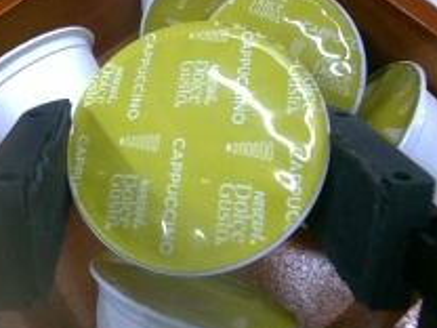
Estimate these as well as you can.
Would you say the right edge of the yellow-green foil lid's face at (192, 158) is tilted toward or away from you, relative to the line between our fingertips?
toward me
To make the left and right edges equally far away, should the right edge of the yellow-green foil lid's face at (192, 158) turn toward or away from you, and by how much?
turn it 6 degrees away from me
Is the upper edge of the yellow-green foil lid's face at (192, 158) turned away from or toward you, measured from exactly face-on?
away from me
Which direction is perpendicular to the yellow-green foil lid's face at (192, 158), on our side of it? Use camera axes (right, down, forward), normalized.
(-0.05, -0.19, -0.98)
